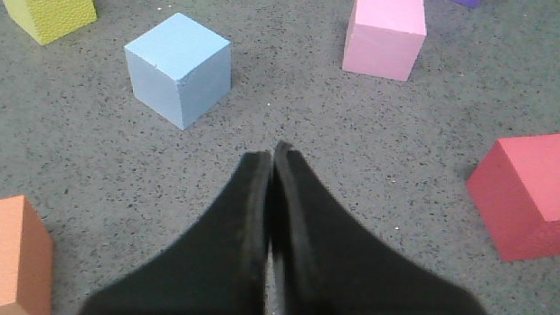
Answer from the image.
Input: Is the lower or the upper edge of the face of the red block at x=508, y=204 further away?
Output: The lower edge
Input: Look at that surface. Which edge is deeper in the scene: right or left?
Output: The left edge
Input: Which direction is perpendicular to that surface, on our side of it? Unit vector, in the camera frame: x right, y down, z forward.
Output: [-0.99, 0.07, -0.15]
